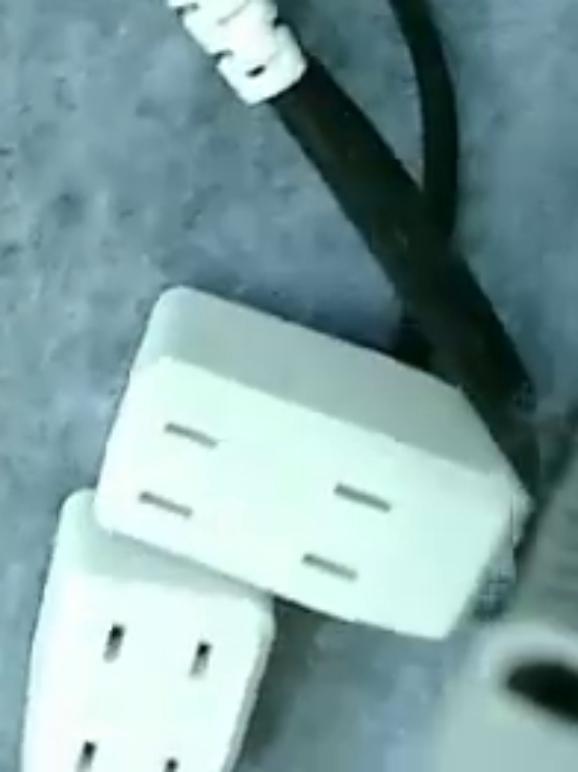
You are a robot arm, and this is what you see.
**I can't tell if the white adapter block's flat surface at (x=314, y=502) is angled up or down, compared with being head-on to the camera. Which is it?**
down

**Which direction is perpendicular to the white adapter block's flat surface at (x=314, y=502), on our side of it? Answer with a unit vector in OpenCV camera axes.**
[0.02, 0.52, -0.85]

